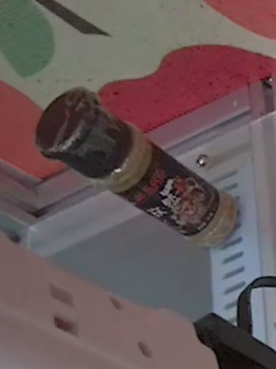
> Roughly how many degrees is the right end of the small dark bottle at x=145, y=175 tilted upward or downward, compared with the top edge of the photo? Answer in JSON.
{"direction": "down", "degrees": 33}
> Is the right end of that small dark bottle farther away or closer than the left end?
Farther away.
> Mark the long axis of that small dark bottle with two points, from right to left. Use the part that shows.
x=231, y=232 and x=44, y=109
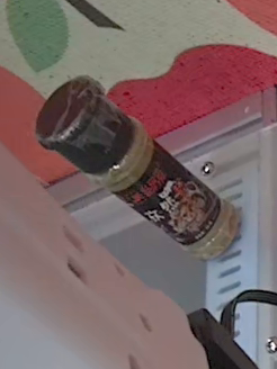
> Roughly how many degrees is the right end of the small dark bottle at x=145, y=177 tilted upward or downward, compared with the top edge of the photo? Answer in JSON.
{"direction": "down", "degrees": 39}
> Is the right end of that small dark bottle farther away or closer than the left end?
Farther away.
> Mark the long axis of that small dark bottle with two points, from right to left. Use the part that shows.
x=230, y=245 and x=48, y=98
